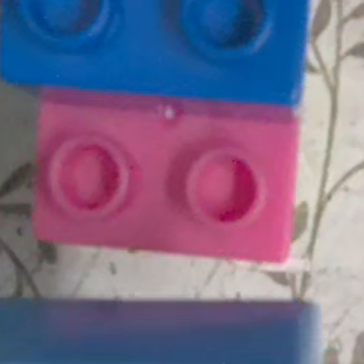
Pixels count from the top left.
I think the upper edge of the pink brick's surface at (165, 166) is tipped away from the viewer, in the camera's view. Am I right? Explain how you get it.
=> Normal (right, down, forward): x=-0.17, y=0.15, z=-0.97
Result: No.
